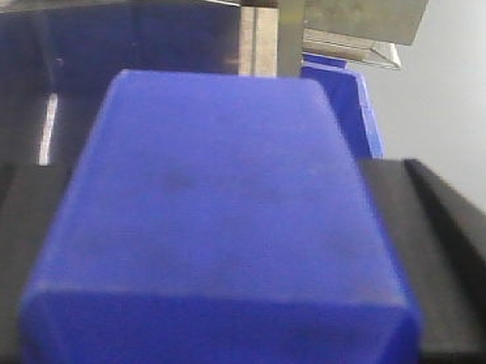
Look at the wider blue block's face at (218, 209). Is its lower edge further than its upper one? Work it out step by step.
Normal (right, down, forward): [0.03, -0.80, -0.60]
Result: No

